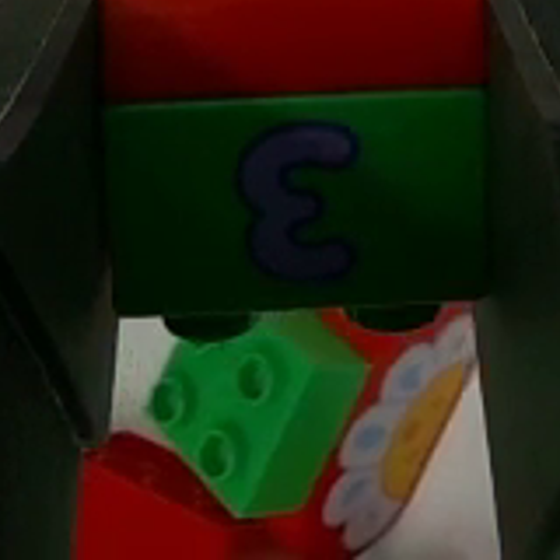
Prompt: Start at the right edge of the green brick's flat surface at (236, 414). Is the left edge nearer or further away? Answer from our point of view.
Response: Further away.

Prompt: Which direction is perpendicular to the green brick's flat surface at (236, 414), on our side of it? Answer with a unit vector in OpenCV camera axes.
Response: [-0.58, -0.05, -0.81]

